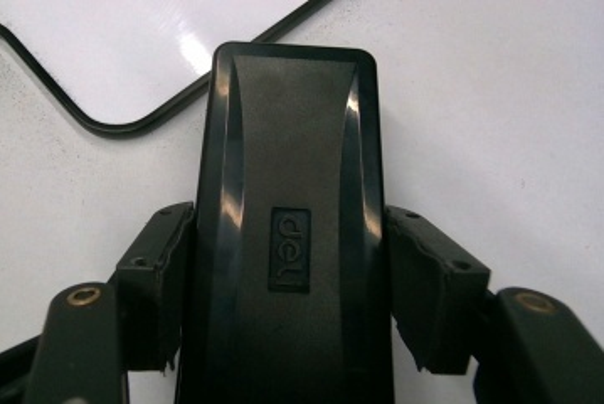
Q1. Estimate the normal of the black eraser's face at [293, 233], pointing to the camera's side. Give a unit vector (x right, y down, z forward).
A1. (0.13, -0.22, -0.97)

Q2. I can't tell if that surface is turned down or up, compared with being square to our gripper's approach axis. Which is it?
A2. Up

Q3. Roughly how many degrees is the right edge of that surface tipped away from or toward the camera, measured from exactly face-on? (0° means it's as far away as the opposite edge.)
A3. Away by 6°

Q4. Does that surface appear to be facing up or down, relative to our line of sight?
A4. Up

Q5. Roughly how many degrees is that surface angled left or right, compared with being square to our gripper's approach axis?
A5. Left by 1°

